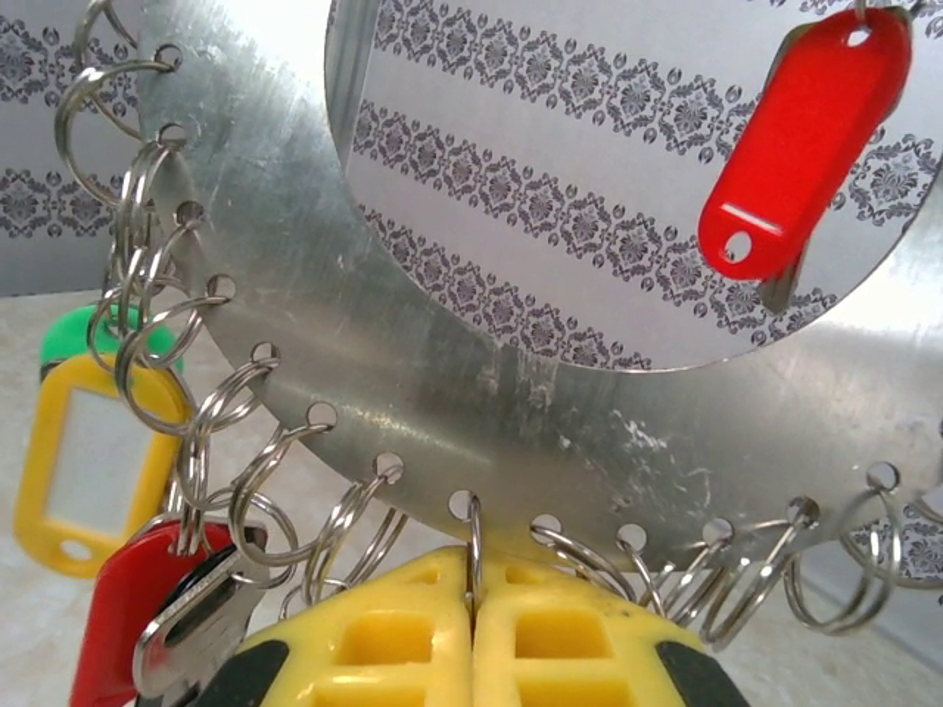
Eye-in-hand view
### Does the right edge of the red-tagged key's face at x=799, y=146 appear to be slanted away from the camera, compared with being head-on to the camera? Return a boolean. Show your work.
Normal (right, down, forward): [-0.67, 0.29, -0.68]
Result: False

